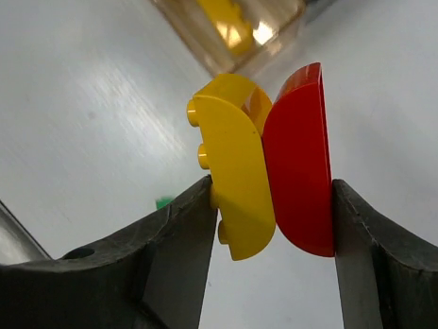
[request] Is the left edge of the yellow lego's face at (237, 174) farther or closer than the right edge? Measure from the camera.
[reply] Farther
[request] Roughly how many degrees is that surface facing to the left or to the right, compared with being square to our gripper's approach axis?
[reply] 3° left
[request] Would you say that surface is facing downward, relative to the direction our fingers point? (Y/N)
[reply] N
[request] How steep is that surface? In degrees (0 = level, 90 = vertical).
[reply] 21°
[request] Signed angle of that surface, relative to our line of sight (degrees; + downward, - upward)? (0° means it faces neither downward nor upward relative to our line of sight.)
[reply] 27
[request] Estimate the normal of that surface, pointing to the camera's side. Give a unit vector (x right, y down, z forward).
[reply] x=-0.22, y=0.42, z=-0.88
